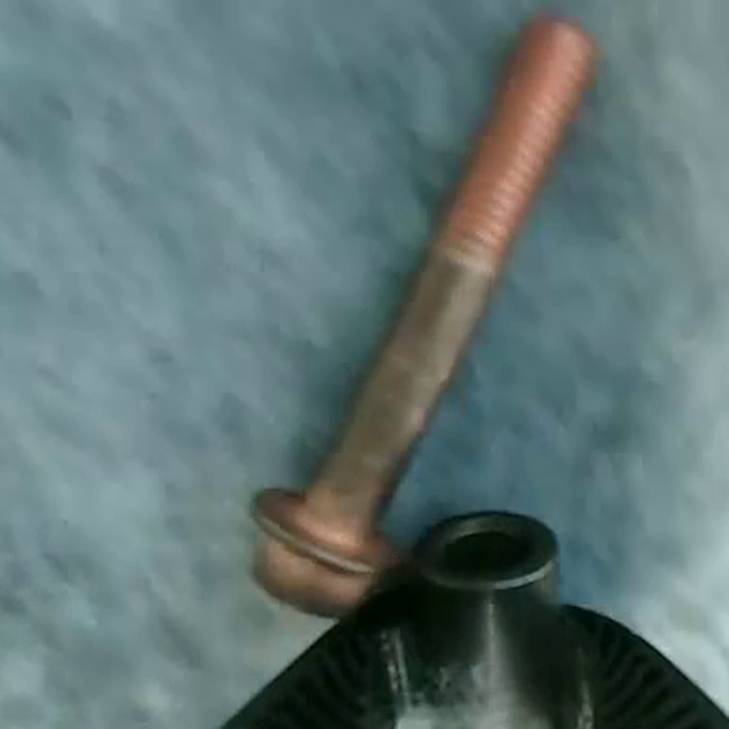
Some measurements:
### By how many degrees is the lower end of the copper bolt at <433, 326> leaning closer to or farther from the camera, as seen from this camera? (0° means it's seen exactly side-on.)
7° farther.

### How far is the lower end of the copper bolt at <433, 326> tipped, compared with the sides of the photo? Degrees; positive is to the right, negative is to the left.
-26

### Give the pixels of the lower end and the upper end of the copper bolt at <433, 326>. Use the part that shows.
<295, 605> and <579, 28>

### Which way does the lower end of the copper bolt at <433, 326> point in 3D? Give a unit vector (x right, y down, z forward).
(-0.43, 0.89, 0.18)

